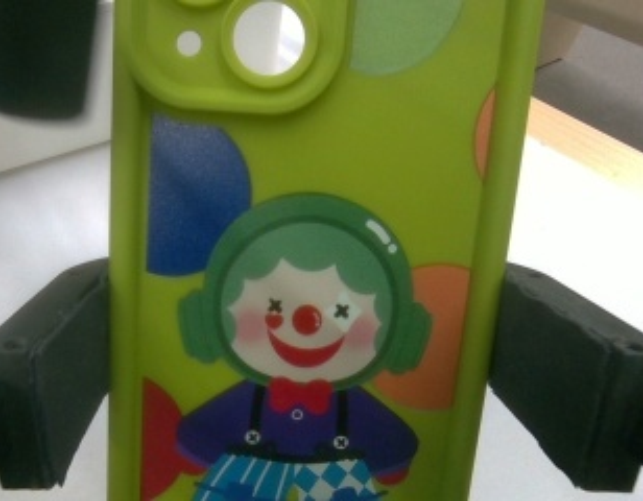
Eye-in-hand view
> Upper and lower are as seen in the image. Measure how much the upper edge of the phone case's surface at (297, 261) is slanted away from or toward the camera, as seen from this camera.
10° toward the camera
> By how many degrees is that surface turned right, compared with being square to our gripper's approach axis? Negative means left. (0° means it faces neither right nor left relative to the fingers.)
0
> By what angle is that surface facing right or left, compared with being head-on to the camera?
5° right
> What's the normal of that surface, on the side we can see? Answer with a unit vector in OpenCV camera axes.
[0.14, 0.15, -0.98]
